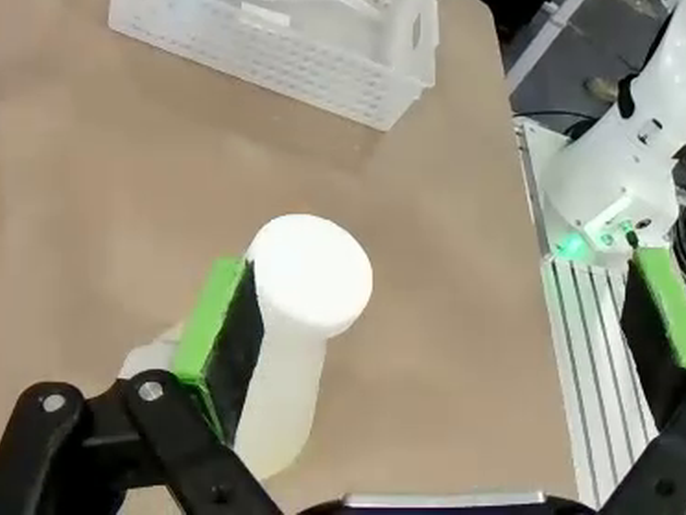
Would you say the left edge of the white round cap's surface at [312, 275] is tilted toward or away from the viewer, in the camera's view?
Toward the viewer

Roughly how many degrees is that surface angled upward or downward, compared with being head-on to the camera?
33° upward

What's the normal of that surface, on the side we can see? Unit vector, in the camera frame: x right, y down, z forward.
x=0.36, y=-0.54, z=-0.76

